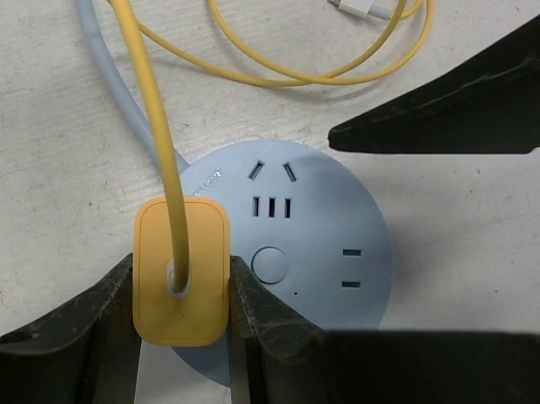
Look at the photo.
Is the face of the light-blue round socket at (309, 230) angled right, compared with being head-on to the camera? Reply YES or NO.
YES
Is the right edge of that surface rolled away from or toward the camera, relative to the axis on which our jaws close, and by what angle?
2° away
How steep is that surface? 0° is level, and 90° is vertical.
3°
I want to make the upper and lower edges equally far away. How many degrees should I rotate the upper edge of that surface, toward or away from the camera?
Turn it 2° toward the camera
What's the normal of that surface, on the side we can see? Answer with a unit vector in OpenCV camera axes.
x=0.18, y=-0.10, z=-0.98
